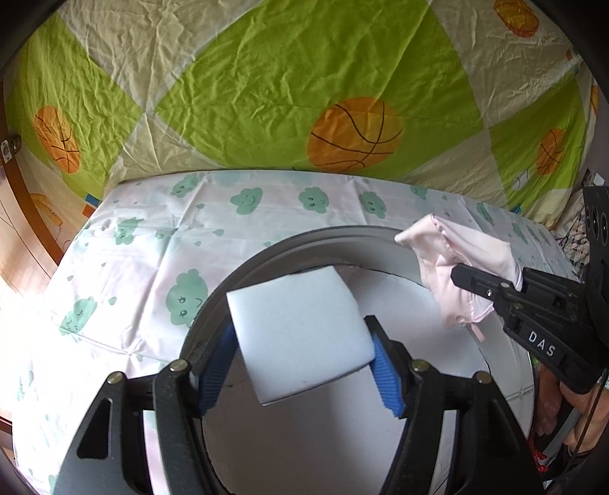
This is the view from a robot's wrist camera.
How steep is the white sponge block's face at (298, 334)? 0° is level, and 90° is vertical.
4 degrees
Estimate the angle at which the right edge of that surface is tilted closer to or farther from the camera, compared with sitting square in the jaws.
farther by 4 degrees
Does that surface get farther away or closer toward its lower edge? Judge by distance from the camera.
closer
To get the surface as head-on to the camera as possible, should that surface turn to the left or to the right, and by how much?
turn it left by 5 degrees
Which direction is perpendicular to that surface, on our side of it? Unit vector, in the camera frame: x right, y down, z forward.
x=0.11, y=-0.65, z=-0.75
